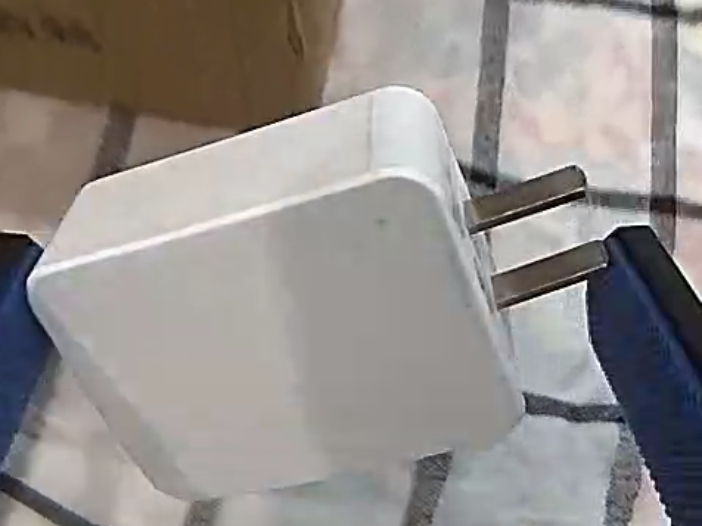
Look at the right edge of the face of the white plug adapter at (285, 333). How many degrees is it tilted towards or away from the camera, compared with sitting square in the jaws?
3 deg towards
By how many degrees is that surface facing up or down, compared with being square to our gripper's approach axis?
2 deg down
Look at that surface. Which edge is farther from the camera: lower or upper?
lower
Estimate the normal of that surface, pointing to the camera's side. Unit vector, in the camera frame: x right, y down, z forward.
(-0.02, 0.55, -0.84)
